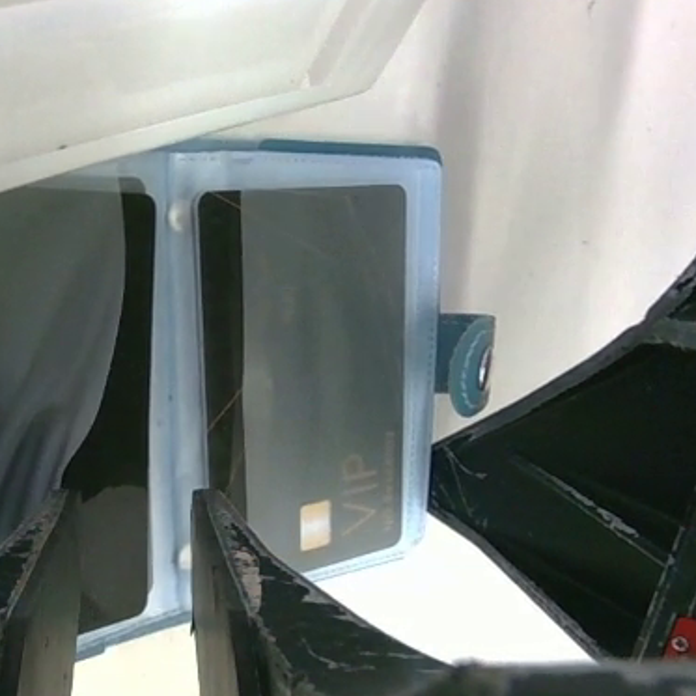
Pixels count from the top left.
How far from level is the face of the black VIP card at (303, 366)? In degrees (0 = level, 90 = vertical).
6°

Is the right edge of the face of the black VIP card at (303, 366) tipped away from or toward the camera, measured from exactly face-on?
away

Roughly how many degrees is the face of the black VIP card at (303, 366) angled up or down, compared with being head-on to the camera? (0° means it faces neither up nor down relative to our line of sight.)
down by 7°

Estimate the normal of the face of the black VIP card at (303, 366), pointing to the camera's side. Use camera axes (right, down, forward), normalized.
(0.66, 0.08, -0.75)

